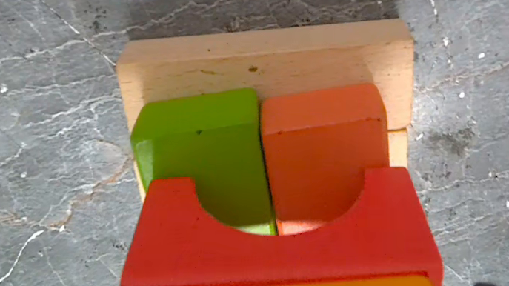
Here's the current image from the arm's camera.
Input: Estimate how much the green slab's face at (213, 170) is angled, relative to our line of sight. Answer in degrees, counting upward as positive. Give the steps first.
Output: Normal (right, down, forward): x=0.00, y=0.51, z=-0.86
Result: -34
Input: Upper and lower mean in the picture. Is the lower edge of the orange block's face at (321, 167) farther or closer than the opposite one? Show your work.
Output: Normal (right, down, forward): x=-0.05, y=0.51, z=-0.86
Result: farther
